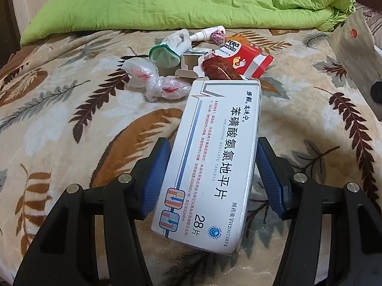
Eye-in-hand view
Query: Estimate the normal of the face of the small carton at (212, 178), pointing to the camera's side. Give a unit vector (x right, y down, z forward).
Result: x=-0.33, y=-0.38, z=-0.87
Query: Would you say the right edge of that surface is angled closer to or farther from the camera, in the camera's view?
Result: Closer to the camera.
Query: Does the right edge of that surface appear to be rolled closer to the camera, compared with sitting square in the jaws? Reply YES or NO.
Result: YES
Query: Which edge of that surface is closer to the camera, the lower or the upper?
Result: The lower edge.
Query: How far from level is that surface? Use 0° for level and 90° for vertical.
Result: 22°.
